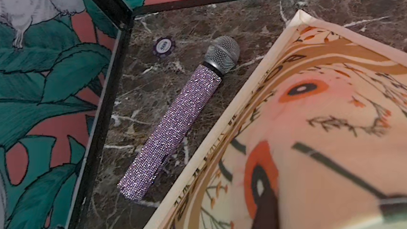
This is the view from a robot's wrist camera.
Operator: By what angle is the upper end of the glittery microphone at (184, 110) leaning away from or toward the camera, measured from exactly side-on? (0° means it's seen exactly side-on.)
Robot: 1° away from the camera
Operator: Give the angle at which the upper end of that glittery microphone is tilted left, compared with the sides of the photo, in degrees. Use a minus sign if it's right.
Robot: -35
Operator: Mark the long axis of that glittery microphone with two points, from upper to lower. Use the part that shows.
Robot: (233, 39) and (124, 196)
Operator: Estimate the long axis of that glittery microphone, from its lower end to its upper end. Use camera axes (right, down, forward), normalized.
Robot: x=0.57, y=-0.82, z=0.05
